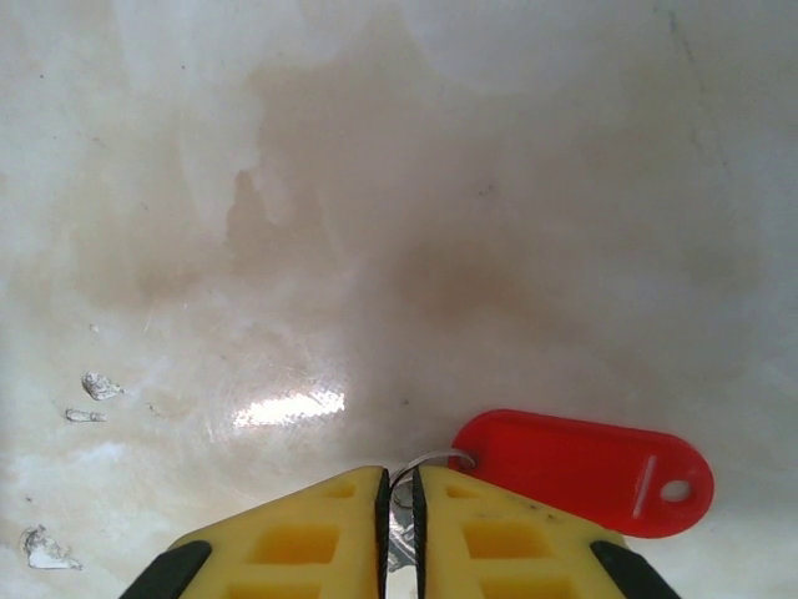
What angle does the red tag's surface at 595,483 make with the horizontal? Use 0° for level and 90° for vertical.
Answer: 3 degrees.
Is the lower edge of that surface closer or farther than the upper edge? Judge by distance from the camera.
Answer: Farther.
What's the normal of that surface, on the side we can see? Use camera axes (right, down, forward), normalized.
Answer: [-0.15, 0.23, -0.96]
